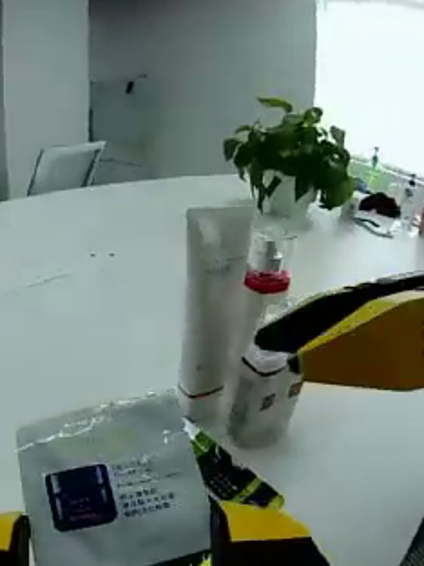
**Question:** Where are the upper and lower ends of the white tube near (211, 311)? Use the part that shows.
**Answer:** (221, 202) and (195, 420)

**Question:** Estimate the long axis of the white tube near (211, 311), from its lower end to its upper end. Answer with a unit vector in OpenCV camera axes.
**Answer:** x=0.10, y=-0.92, z=-0.38

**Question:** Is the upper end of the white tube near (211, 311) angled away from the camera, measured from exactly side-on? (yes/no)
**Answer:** no

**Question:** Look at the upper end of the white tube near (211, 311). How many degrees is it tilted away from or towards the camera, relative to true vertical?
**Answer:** 2 degrees away from the camera

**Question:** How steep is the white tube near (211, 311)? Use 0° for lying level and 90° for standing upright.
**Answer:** 88 degrees

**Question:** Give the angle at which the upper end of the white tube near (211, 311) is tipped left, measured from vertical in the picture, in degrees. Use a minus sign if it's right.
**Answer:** -7

